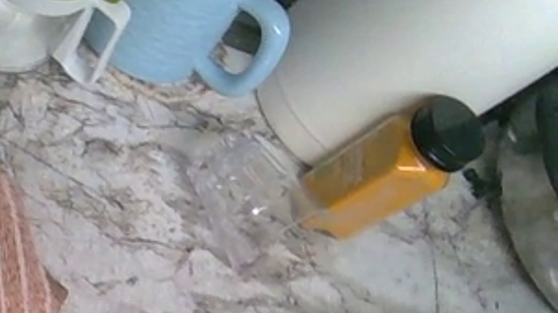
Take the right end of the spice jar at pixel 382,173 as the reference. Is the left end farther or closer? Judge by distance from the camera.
farther

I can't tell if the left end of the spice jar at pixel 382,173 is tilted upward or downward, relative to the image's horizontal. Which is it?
down

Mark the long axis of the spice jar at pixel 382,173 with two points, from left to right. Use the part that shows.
299,220 and 478,120

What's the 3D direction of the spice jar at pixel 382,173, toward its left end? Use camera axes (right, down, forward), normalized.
(-0.68, 0.45, 0.58)

